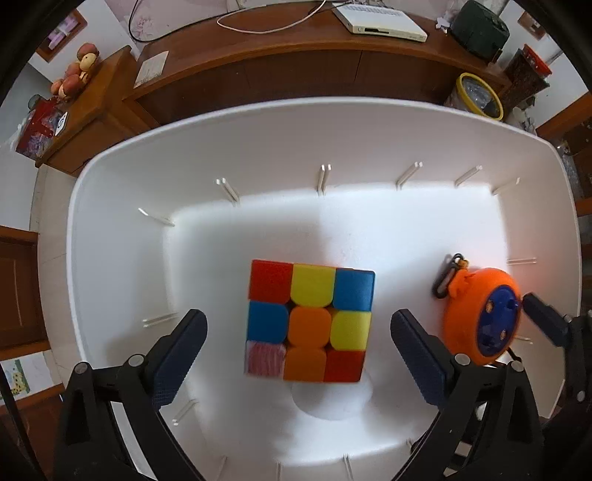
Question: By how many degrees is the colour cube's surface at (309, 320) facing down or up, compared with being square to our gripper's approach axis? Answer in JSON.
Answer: {"direction": "up", "degrees": 21}

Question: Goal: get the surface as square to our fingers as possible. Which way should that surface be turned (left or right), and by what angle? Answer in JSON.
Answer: {"turn": "none", "degrees": 0}

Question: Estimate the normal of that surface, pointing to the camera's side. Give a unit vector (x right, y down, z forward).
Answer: (0.02, -0.12, -0.99)

